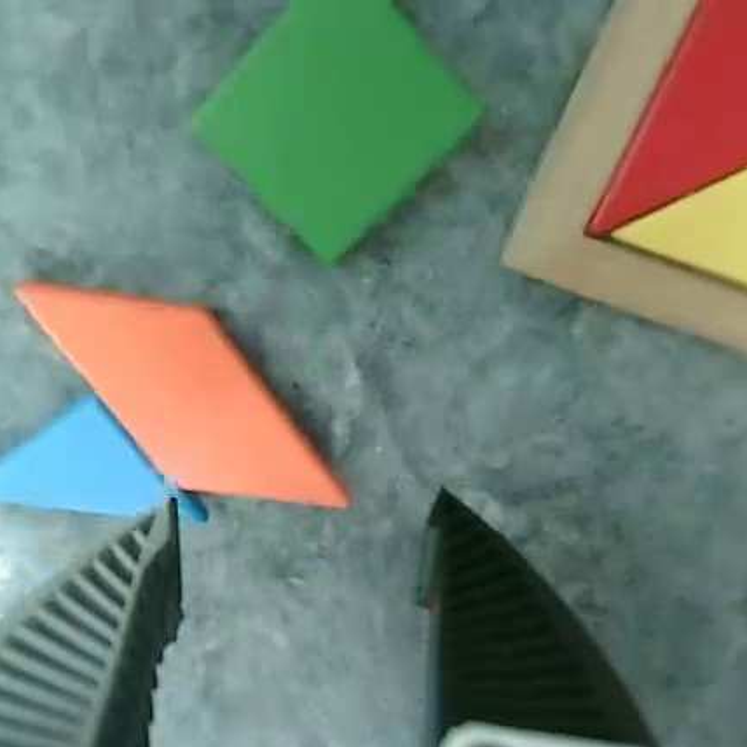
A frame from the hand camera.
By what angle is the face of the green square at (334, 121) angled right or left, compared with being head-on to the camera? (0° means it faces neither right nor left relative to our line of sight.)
right by 5 degrees
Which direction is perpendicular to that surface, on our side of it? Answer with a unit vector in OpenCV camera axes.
(0.13, 0.36, -0.92)
